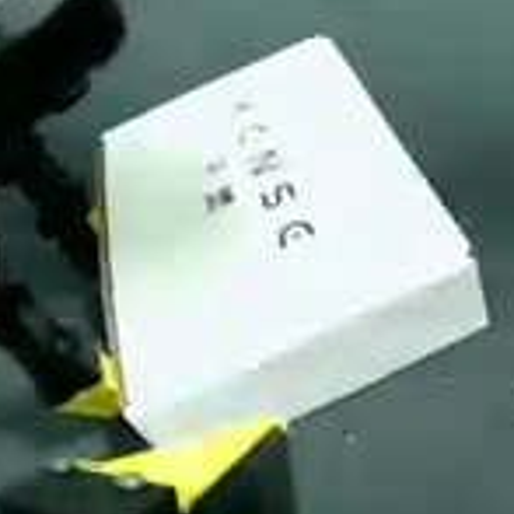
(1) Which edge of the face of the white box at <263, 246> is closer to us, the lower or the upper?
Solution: lower
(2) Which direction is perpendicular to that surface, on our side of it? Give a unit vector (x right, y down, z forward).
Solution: x=-0.35, y=-0.66, z=-0.67
